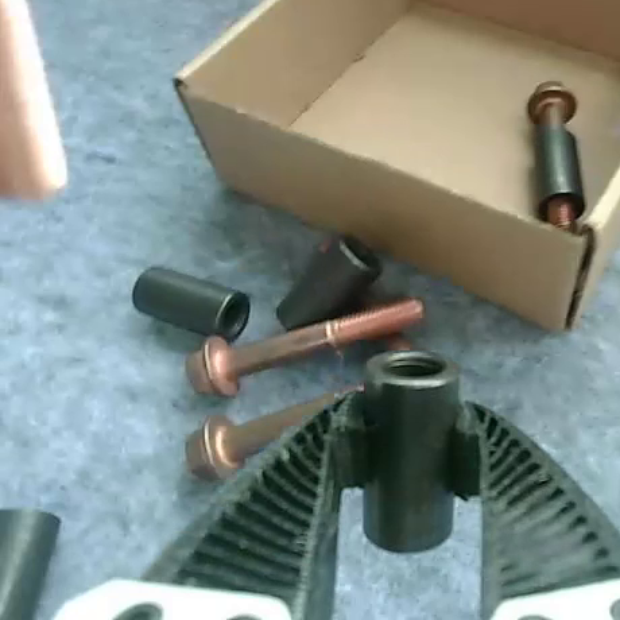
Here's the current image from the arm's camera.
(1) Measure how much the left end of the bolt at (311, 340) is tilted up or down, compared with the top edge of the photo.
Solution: 16° down
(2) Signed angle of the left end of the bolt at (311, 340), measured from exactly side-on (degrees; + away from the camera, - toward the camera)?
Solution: 13
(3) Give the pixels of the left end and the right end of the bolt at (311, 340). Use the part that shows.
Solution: (187, 376) and (423, 307)
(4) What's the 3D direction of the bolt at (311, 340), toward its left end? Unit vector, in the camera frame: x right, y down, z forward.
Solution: (-0.94, 0.28, 0.21)
